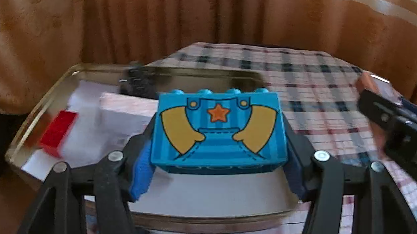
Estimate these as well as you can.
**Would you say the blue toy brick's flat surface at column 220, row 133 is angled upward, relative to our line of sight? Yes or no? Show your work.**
Normal (right, down, forward): [-0.07, -0.40, -0.91]
Result: yes

